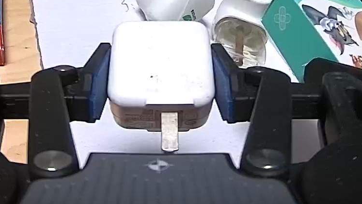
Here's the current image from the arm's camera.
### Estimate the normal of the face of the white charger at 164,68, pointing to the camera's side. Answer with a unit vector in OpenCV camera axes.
(0.00, -0.52, -0.85)

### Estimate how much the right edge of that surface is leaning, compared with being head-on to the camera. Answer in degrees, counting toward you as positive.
3

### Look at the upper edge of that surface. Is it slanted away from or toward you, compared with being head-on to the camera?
Away.

